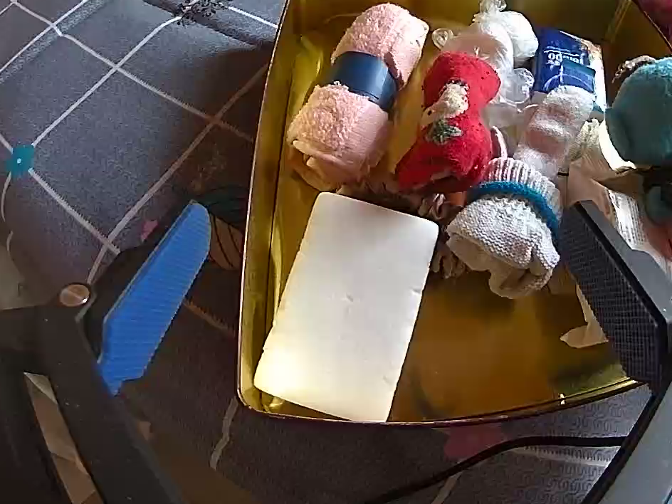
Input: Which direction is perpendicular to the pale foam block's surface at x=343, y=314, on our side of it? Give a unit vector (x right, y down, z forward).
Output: [-0.01, -0.19, -0.98]
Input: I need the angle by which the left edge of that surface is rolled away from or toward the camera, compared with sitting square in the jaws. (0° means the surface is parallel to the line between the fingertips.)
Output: toward by 4°
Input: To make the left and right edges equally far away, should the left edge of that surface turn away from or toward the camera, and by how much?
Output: 0°
